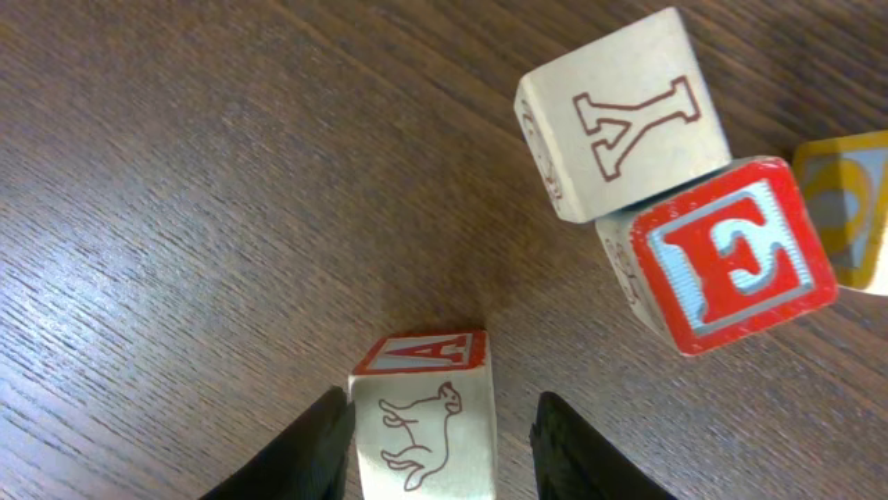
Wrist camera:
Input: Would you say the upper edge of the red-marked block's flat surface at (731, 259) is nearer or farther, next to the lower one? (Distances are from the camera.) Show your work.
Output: Normal (right, down, forward): [-0.12, 0.12, -0.99]
Result: Nearer.
